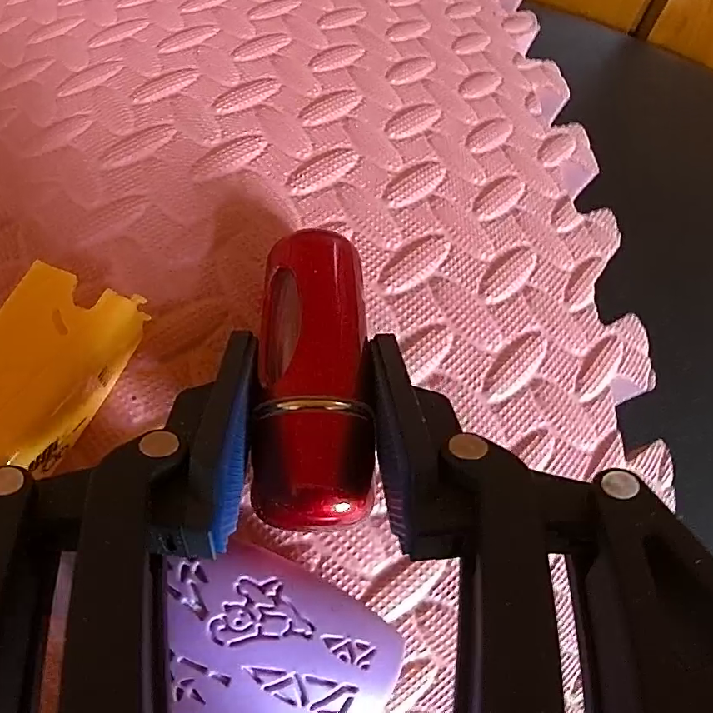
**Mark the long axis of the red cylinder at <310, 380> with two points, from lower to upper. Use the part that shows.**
<307, 530> and <314, 229>

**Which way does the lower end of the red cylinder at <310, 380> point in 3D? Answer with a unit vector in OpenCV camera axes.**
(0.02, 0.95, -0.33)

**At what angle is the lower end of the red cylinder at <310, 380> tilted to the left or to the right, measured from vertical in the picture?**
1° left

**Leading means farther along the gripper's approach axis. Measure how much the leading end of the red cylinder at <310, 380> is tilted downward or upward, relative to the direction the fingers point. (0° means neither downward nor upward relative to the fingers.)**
40° up

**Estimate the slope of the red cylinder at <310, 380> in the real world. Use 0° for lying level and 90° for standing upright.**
0°

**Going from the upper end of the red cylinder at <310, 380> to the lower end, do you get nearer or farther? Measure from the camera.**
nearer

